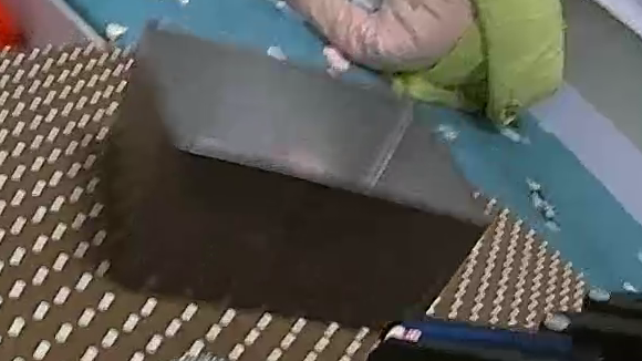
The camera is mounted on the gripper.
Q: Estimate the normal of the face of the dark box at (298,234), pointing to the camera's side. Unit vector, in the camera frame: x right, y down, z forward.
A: x=0.28, y=0.60, z=-0.75
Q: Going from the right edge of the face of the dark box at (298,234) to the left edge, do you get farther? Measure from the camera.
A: no
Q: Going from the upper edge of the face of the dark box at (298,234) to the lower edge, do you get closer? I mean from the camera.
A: no
